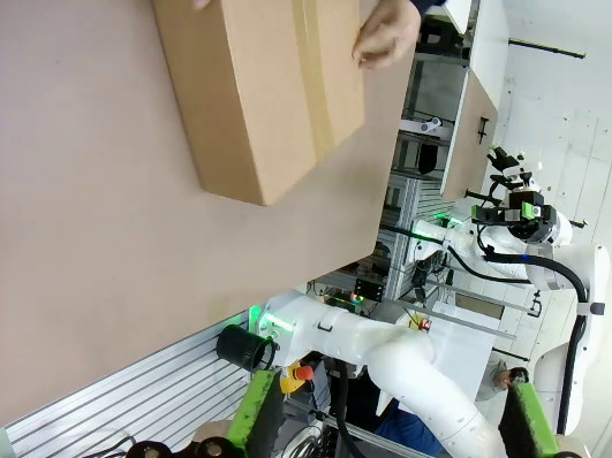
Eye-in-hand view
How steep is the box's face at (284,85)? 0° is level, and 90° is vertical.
0 degrees.

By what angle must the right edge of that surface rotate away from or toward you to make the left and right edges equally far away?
Turn it toward me by 53 degrees.

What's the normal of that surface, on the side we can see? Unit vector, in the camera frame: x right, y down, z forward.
[0.83, 0.24, -0.50]

